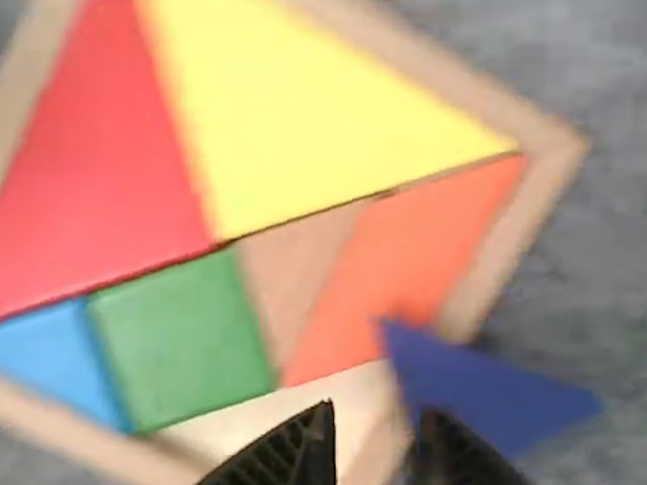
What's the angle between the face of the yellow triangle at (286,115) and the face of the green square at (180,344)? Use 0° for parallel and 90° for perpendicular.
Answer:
1°
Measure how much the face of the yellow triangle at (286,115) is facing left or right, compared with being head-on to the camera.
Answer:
left by 6°
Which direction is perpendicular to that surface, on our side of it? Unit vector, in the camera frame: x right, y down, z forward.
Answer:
x=-0.05, y=0.05, z=-1.00
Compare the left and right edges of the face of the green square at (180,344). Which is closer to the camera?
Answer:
right
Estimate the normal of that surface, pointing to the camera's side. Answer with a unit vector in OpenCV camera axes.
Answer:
x=-0.08, y=0.06, z=-1.00
